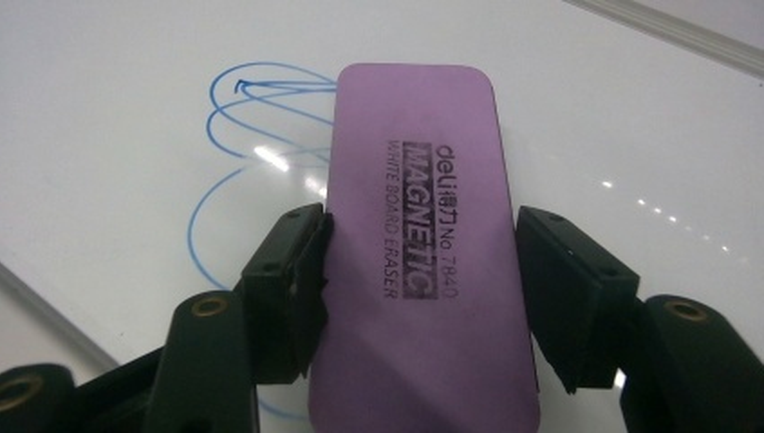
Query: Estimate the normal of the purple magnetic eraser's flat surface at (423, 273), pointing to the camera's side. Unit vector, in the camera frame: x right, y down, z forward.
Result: [0.01, -0.40, -0.92]
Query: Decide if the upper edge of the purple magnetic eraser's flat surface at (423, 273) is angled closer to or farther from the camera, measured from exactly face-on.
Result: Farther from the camera
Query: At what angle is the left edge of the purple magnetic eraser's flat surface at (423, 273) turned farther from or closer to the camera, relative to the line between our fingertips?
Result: 0 deg
